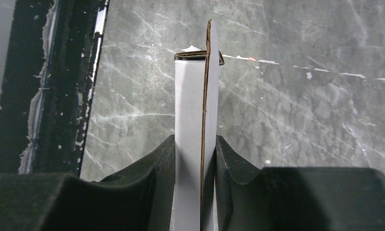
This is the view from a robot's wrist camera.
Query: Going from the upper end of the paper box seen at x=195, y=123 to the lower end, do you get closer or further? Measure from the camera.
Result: Further.
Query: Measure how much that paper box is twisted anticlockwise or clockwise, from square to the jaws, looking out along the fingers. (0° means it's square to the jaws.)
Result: 3 degrees clockwise.
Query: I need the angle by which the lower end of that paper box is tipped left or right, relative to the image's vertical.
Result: 2 degrees left.
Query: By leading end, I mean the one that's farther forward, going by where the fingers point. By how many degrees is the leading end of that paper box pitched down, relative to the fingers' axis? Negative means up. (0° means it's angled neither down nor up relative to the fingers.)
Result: -49
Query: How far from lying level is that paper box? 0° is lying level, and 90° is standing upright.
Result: 9 degrees.
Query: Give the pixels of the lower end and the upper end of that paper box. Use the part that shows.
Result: x=192, y=230 and x=198, y=19
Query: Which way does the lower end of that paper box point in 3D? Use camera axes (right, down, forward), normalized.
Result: (-0.03, 0.99, 0.15)
